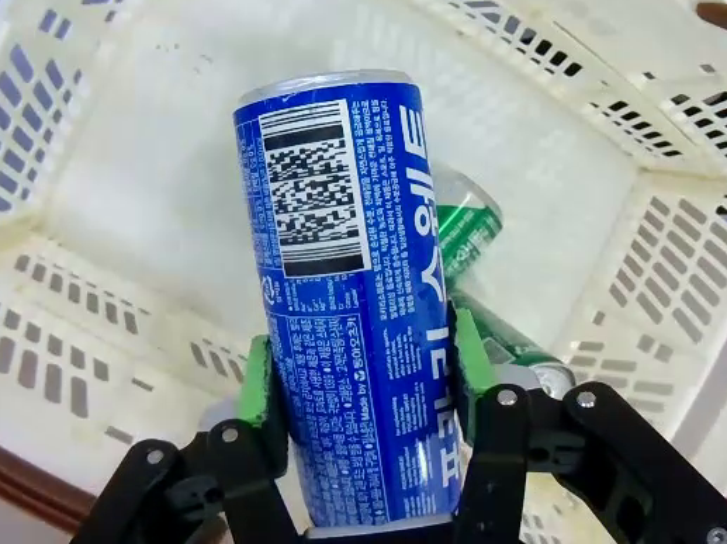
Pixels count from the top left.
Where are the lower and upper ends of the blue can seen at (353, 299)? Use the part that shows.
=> (388, 523) and (318, 75)
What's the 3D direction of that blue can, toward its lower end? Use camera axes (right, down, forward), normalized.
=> x=0.15, y=0.98, z=0.14
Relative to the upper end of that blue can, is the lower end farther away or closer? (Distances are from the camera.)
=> Farther away.
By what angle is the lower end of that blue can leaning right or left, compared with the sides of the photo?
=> Right by 9 degrees.
